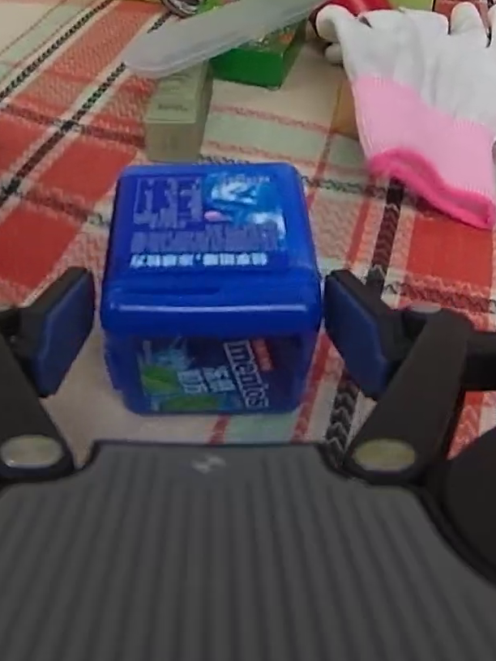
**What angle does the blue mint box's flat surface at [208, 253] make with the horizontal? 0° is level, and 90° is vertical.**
4 degrees

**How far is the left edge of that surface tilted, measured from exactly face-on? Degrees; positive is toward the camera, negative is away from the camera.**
-5

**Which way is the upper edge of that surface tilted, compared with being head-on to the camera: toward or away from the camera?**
Away from the camera

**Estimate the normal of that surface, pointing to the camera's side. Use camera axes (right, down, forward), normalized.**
(-0.01, -0.52, -0.86)

